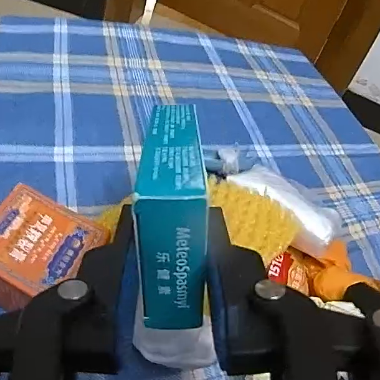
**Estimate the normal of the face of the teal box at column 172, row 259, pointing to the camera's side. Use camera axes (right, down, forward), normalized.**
(0.03, 0.43, -0.90)

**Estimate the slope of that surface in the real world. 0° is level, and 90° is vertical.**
66°.

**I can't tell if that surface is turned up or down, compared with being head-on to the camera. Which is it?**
Down.

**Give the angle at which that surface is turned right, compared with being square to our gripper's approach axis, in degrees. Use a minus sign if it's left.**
-1

